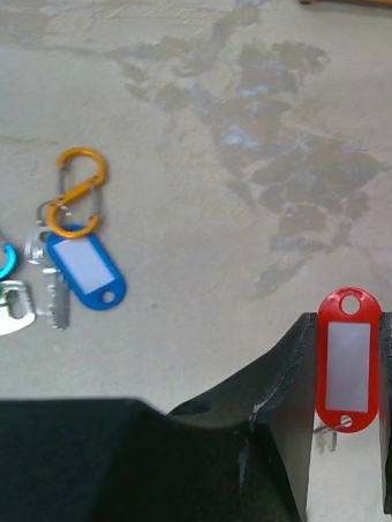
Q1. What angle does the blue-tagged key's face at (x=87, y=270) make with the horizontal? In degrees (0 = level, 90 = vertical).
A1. 4 degrees

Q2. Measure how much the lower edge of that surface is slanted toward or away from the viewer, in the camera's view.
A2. 12 degrees toward

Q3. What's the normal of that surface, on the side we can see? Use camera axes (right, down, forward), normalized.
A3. (0.02, -0.22, -0.97)

